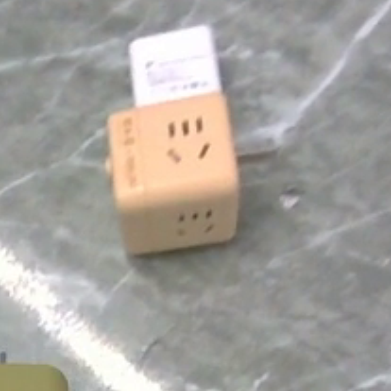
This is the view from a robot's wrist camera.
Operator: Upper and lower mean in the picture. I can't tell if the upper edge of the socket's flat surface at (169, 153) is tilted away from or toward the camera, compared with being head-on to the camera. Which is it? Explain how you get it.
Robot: Normal (right, down, forward): (-0.02, -0.49, -0.87)
Result: Away.
